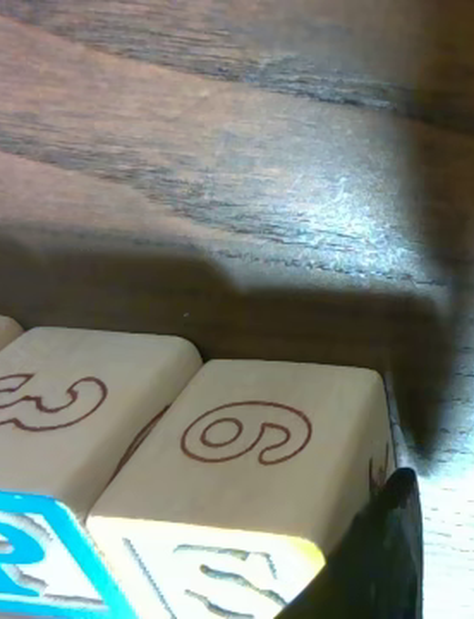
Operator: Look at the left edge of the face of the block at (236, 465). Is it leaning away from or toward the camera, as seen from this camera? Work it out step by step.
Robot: Normal (right, down, forward): (-0.21, -0.79, -0.57)
Result: Away
